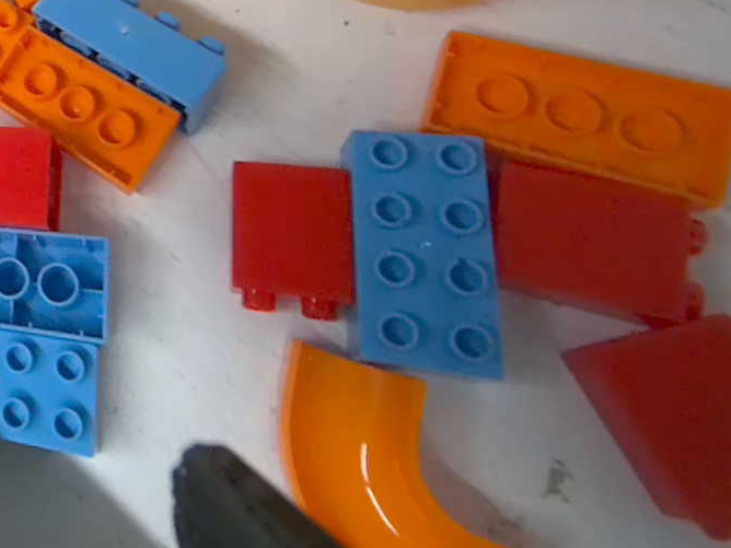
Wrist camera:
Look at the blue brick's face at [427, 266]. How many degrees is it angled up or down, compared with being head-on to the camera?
9 degrees up

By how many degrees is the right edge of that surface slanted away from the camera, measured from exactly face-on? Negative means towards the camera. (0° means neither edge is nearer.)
14

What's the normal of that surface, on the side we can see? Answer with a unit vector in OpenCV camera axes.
[0.19, -0.13, -0.97]

